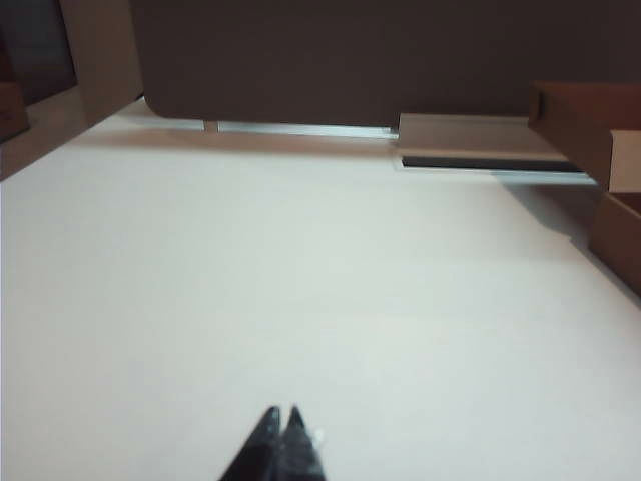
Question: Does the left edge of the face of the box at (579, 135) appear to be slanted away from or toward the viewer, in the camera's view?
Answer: Away

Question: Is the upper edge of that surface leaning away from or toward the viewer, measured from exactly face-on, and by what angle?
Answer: 5° toward

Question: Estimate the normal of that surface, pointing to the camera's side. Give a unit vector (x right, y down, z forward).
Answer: [-1.00, 0.09, 0.03]

